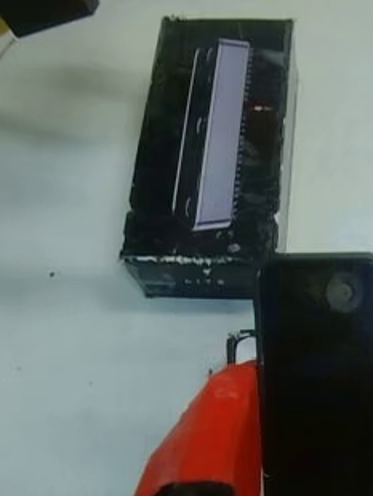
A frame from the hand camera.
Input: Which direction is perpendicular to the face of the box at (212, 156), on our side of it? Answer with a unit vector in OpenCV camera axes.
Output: (-0.23, -0.55, -0.80)
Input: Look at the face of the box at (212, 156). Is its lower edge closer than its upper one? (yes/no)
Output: Yes
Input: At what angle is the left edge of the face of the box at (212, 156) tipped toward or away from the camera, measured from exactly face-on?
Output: 13° away from the camera
